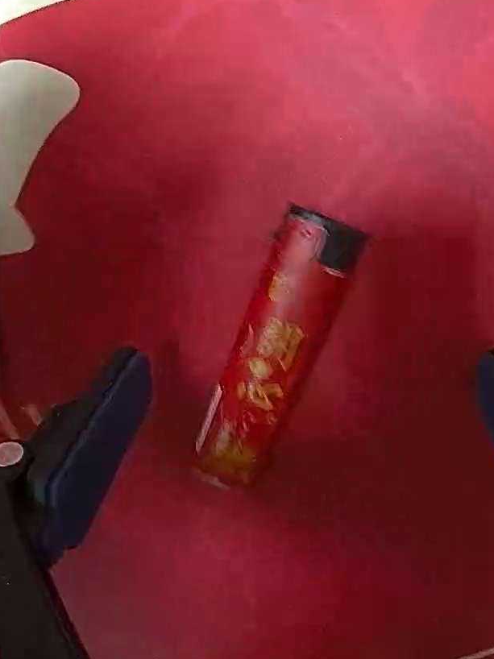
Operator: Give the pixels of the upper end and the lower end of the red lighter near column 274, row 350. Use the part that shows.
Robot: column 333, row 217 and column 215, row 481
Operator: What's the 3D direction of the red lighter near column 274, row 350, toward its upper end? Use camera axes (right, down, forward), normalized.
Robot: (0.38, -0.88, -0.29)
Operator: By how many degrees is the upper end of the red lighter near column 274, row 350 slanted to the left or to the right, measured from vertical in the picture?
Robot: 24° to the right
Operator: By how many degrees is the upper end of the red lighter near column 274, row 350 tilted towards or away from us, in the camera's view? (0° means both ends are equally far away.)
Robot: 20° towards us
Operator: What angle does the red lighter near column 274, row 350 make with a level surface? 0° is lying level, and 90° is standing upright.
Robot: 0°
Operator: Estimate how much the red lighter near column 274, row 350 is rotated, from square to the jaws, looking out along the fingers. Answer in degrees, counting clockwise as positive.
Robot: 24
